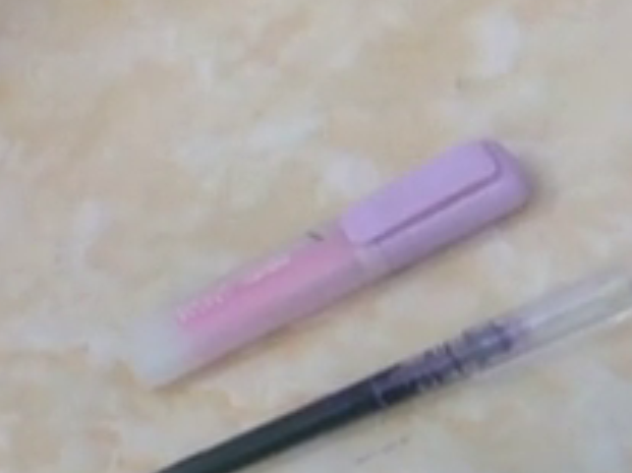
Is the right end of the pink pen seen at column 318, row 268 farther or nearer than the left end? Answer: nearer
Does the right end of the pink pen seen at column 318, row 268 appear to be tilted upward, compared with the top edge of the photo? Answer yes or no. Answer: yes
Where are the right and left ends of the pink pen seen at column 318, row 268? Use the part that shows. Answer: column 518, row 163 and column 138, row 362
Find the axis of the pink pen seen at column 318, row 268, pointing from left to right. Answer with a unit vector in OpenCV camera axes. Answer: (0.86, -0.49, -0.14)
